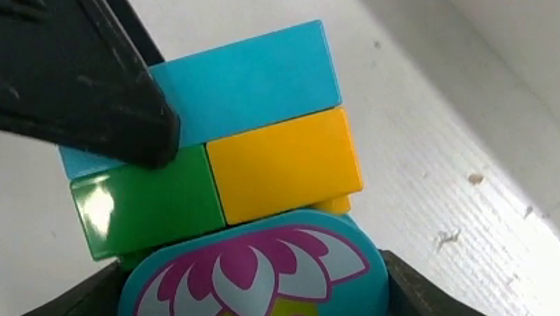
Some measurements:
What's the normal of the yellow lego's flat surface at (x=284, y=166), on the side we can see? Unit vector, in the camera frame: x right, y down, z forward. x=0.01, y=0.05, z=-1.00
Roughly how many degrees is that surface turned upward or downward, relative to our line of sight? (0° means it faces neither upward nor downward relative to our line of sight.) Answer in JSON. {"direction": "down", "degrees": 4}
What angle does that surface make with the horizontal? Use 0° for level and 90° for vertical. 14°
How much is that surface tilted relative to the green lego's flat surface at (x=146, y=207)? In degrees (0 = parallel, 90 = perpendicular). 6°
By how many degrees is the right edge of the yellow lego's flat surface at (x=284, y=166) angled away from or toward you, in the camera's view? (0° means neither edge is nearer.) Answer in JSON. {"direction": "away", "degrees": 1}
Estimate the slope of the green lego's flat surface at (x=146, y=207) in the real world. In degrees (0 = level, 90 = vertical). 12°
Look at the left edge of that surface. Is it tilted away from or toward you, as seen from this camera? Away
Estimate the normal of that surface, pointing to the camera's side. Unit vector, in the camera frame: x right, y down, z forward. x=-0.09, y=0.05, z=-1.00
